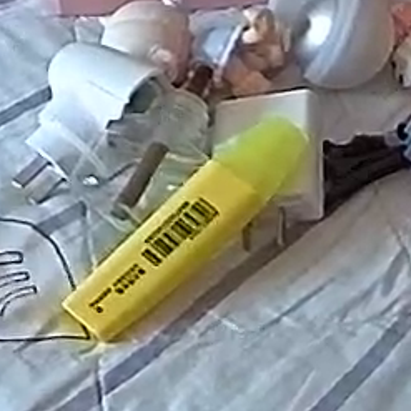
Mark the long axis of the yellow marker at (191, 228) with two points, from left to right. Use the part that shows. (82, 327) and (294, 123)
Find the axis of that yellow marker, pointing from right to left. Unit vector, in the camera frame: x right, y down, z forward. [-0.67, 0.72, -0.16]
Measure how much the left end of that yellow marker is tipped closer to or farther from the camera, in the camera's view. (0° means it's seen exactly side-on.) 8 degrees closer
